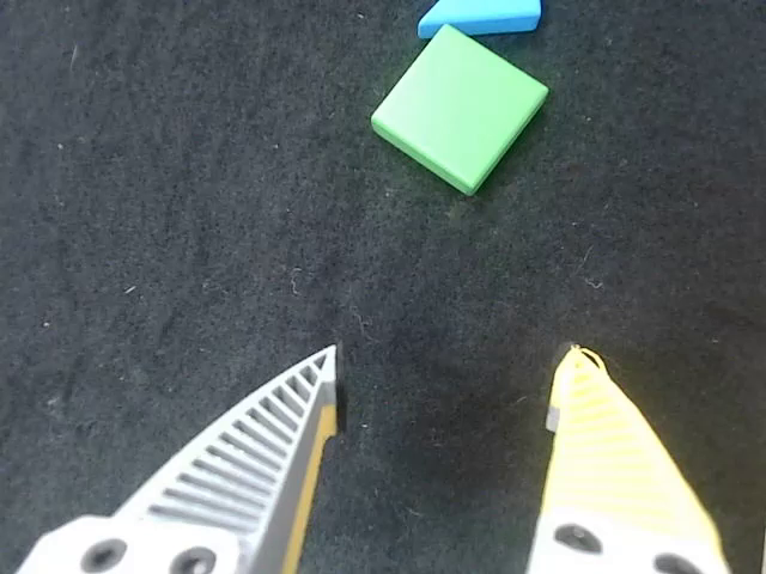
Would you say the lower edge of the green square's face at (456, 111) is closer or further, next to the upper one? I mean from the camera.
closer
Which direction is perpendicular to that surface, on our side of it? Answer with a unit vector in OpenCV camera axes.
x=-0.08, y=-0.13, z=-0.99
